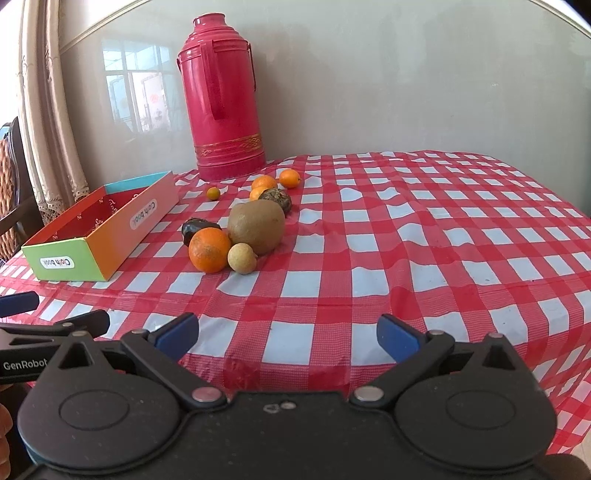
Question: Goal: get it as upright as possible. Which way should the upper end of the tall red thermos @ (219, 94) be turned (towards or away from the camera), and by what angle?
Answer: 0°.

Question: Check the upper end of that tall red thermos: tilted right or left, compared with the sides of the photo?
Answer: Left.

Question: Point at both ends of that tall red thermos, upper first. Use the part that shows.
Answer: (206, 13) and (235, 177)

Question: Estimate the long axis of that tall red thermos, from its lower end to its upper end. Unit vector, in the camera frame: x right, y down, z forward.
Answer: (-0.12, -0.86, -0.49)

